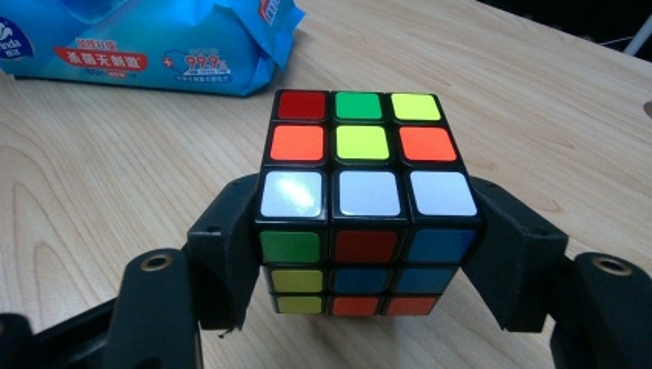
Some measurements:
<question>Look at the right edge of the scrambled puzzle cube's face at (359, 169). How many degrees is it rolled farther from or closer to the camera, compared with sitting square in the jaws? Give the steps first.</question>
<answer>Normal (right, down, forward): x=0.04, y=-0.62, z=-0.79
Line between the fingertips: x=1.00, y=0.01, z=0.01
Result: 2° farther from the camera</answer>
